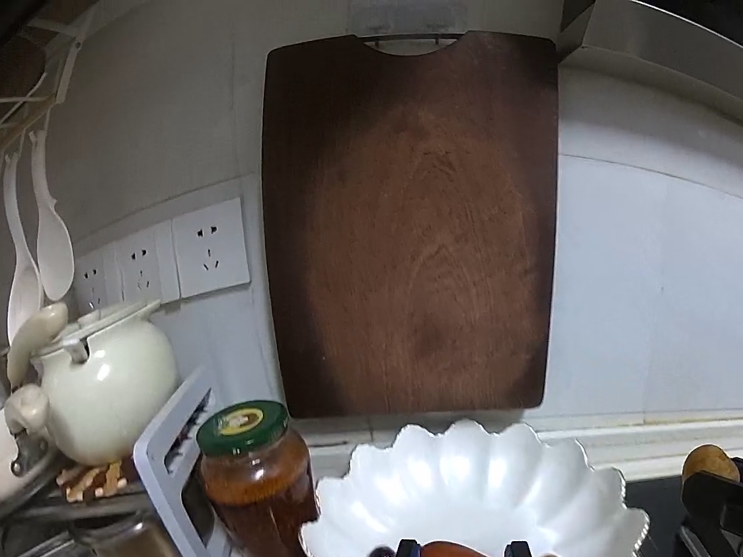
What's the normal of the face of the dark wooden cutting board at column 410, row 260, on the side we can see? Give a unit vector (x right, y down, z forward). x=-0.11, y=0.13, z=-0.99
